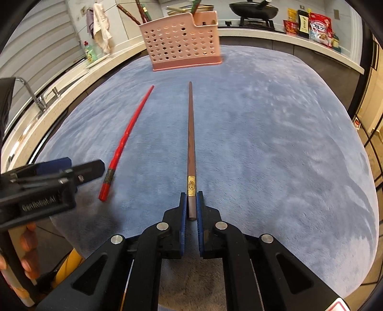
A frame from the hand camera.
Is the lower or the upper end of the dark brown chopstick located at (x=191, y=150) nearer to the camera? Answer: the lower end
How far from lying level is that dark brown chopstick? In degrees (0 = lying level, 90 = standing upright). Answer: 1 degree
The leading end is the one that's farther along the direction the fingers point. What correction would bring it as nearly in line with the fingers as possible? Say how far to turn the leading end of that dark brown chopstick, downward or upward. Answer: turn it 39 degrees downward
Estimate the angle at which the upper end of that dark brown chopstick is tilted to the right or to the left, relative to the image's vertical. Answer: 1 degree to the left
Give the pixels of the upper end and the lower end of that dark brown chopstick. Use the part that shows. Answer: (x=190, y=81) and (x=192, y=220)
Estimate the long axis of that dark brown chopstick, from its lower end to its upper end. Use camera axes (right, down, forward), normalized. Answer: x=-0.01, y=-0.79, z=0.61
